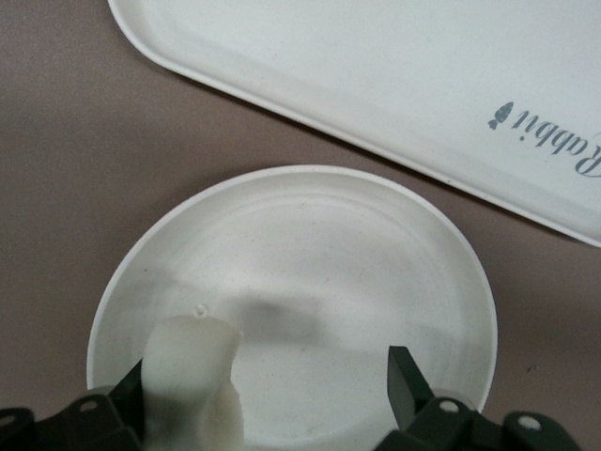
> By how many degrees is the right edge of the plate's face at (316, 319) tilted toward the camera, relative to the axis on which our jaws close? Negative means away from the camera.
-8
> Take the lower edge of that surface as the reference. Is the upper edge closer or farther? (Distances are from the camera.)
closer
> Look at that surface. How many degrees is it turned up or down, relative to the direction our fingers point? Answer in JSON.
{"direction": "down", "degrees": 8}
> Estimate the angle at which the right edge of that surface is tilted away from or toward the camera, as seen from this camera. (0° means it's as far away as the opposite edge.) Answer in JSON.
{"direction": "away", "degrees": 11}
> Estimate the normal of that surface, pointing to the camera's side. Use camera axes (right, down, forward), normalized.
x=0.14, y=0.21, z=-0.97
